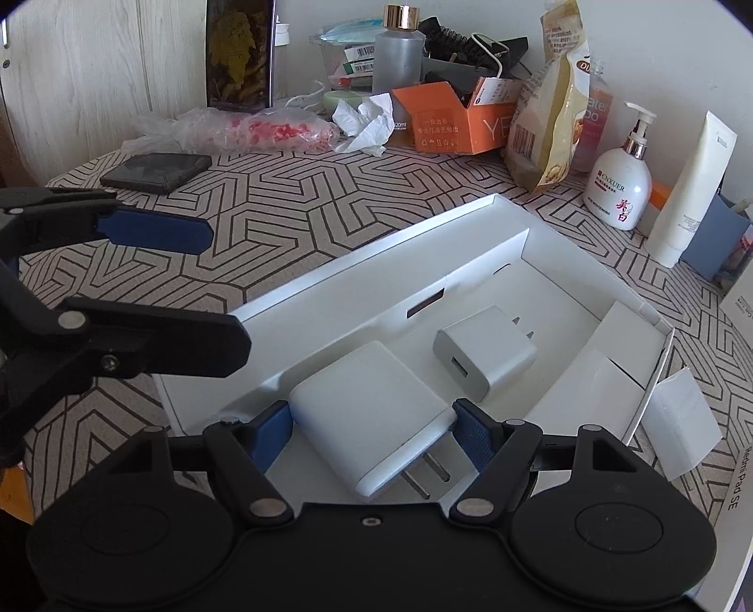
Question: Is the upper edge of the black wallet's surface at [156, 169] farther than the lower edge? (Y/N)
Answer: Y

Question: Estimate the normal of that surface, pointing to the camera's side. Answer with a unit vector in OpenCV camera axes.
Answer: (0.07, -0.67, -0.74)

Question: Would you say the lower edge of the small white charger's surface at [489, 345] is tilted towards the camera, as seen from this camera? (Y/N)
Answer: Y

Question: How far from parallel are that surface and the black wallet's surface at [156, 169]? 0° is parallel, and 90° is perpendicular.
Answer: 1 deg

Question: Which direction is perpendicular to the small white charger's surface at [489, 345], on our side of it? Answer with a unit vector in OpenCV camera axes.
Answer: (0.06, -0.68, -0.73)

